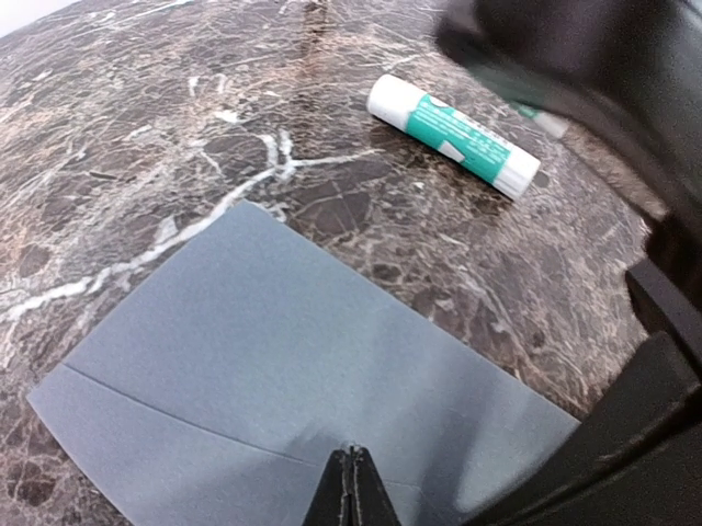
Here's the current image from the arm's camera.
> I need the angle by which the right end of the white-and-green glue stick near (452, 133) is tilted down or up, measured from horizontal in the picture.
Down by 33 deg.
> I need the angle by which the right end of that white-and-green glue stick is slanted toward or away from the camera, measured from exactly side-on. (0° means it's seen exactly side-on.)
Toward by 10 deg.
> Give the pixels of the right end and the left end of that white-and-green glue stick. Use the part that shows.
(527, 186) and (374, 86)
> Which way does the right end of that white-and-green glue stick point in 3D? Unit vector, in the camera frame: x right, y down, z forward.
x=0.78, y=0.60, z=-0.19
